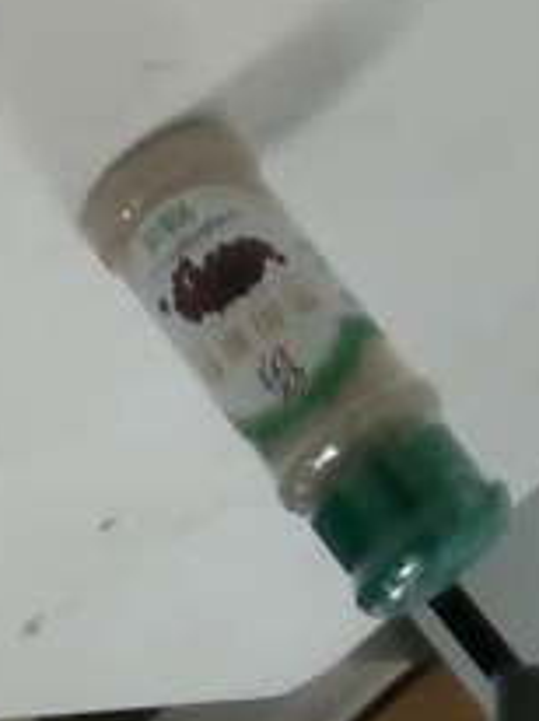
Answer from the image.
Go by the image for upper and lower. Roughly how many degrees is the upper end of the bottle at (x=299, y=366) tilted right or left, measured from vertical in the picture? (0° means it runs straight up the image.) 39 degrees left.
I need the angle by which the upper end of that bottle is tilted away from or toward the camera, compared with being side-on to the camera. 18 degrees away.
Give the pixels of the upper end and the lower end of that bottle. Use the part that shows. (x=125, y=152) and (x=465, y=571)
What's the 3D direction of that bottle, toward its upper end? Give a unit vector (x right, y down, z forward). [-0.59, -0.74, 0.32]
